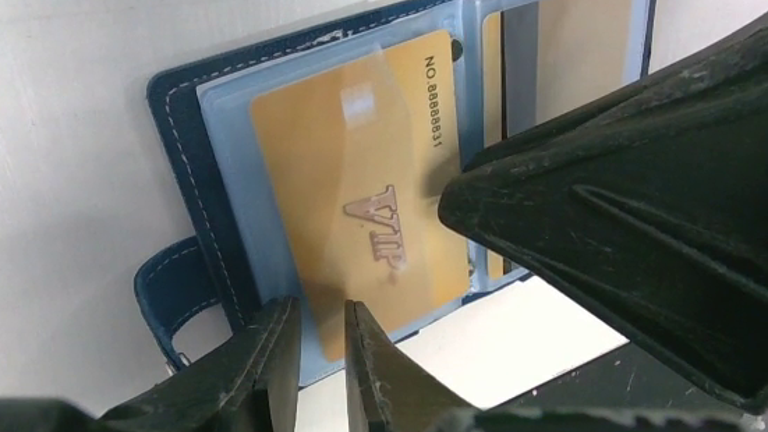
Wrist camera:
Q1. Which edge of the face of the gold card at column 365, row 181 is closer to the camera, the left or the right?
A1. left

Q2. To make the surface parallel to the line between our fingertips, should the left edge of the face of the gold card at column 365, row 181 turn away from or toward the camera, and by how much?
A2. turn it away from the camera by 28°

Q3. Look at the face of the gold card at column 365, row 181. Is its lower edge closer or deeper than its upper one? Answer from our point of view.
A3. deeper

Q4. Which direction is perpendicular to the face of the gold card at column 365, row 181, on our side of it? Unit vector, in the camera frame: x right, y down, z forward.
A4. x=0.52, y=0.38, z=-0.77

